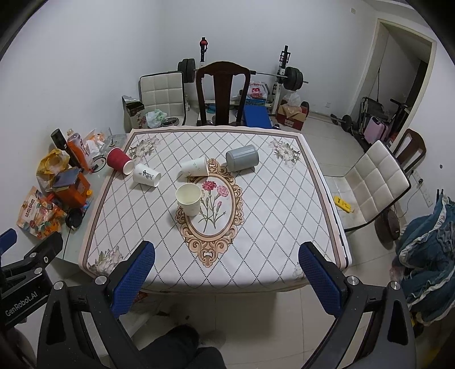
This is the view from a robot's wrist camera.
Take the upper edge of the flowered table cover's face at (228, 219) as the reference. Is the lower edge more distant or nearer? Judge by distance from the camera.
Nearer
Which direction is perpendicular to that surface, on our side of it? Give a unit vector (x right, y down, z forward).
[0.06, -0.62, -0.78]
